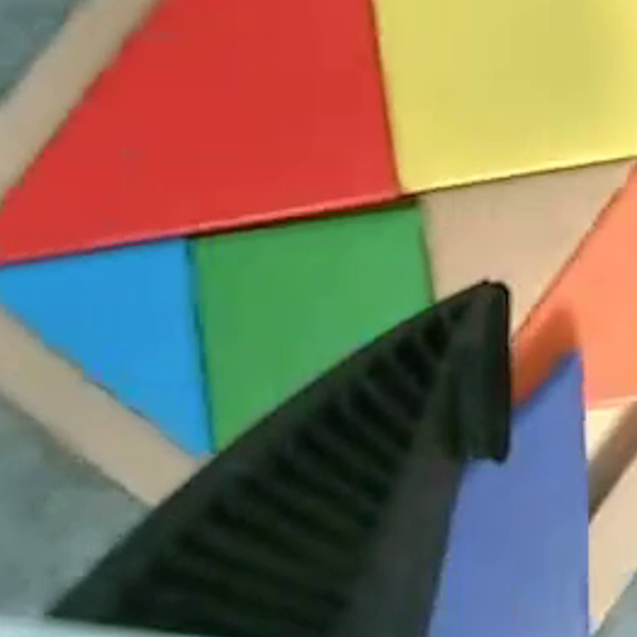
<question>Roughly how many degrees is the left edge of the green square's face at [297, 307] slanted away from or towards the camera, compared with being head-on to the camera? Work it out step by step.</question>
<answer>Normal (right, down, forward): [-0.22, 0.13, -0.97]
Result: 14° away.</answer>
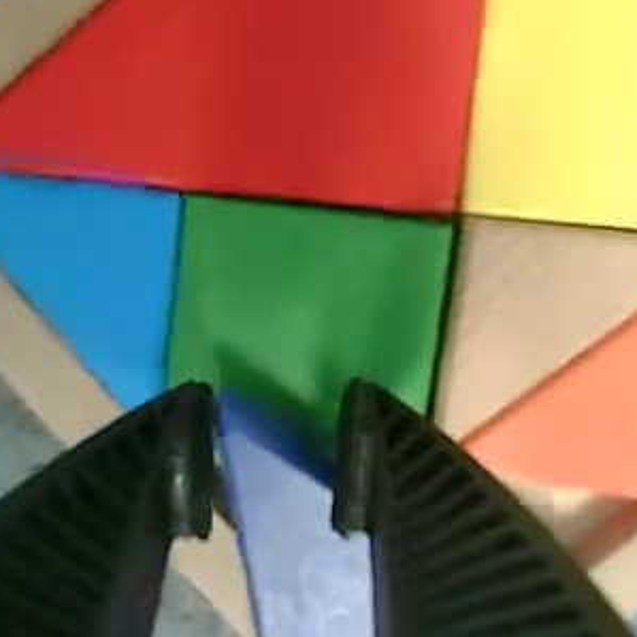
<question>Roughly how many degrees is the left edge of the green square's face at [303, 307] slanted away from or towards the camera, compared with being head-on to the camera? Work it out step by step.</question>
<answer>Normal (right, down, forward): [0.03, 0.28, -0.96]
Result: 1° towards.</answer>
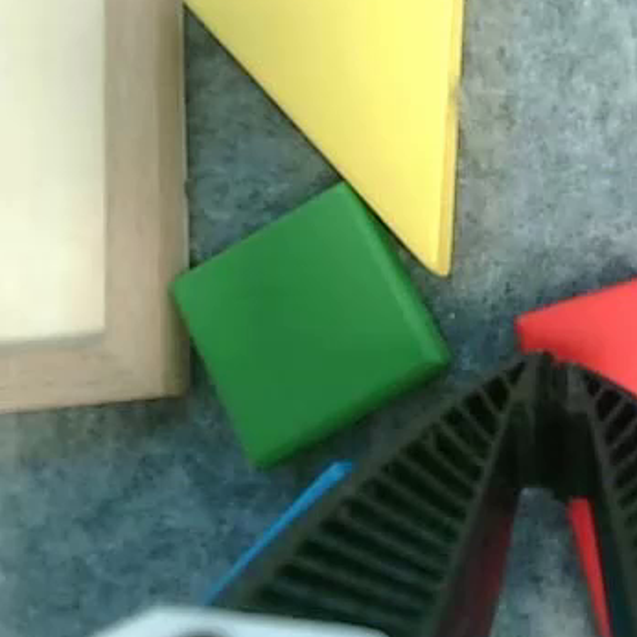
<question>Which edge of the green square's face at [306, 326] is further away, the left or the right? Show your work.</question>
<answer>Normal (right, down, forward): [-0.41, -0.09, -0.91]
Result: Left.</answer>
